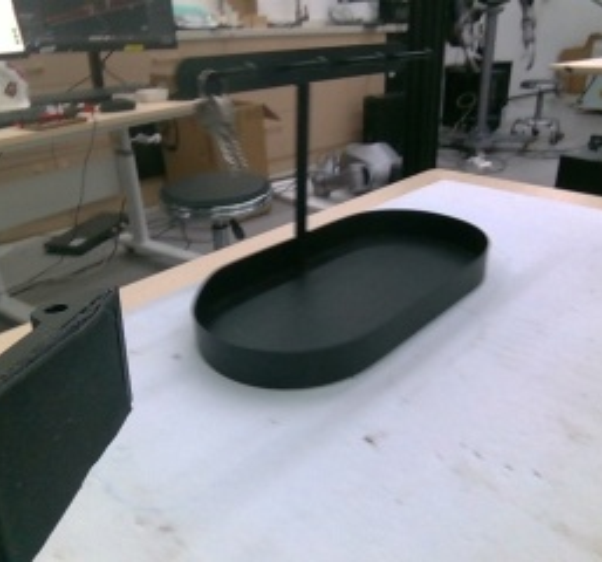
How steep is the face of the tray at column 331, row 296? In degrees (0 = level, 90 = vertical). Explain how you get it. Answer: Normal (right, down, forward): x=-0.02, y=-0.89, z=-0.46
Up: x=-0.03, y=-0.89, z=-0.45
Result: 1 degree
